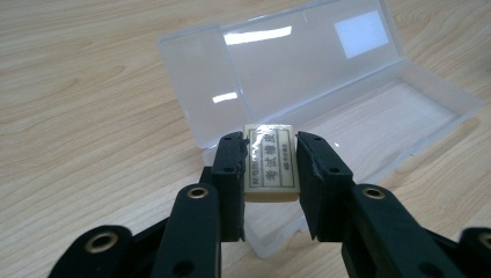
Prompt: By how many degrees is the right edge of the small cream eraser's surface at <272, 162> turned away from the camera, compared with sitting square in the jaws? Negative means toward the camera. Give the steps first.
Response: Normal (right, down, forward): (0.03, -0.56, -0.83)
Line between the fingertips: (1.00, 0.00, 0.00)
Result: 2

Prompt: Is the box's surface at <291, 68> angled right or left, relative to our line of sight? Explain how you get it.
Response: Normal (right, down, forward): (0.41, -0.02, -0.91)
Result: right

